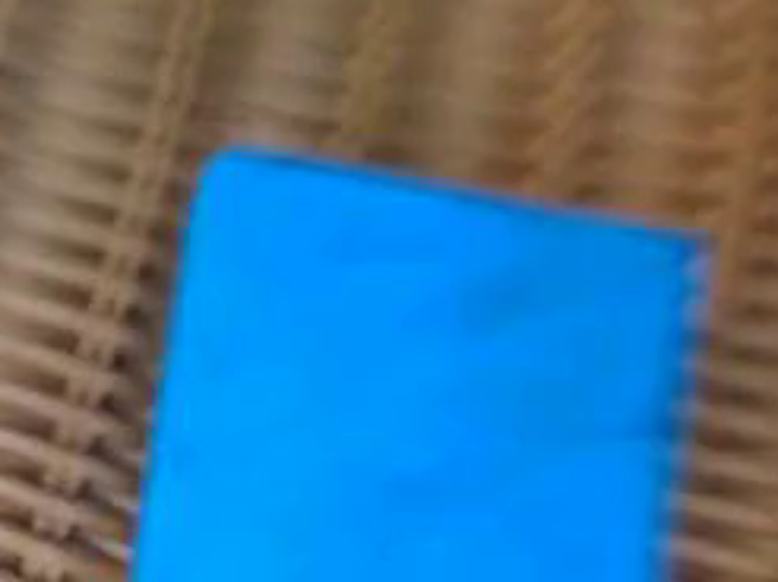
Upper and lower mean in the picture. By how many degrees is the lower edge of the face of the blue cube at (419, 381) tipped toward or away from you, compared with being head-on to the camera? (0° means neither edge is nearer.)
6 degrees away
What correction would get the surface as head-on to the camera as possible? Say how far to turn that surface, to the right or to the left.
turn it 9 degrees left
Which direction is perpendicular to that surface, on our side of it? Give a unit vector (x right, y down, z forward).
[0.14, 0.06, -0.99]
